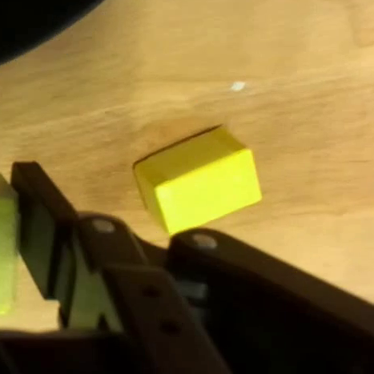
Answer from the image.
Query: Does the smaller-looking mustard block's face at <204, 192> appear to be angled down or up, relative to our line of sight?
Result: Down.
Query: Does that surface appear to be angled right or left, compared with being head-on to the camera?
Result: Right.
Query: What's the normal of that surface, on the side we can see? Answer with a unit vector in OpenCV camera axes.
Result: [0.45, 0.49, -0.74]
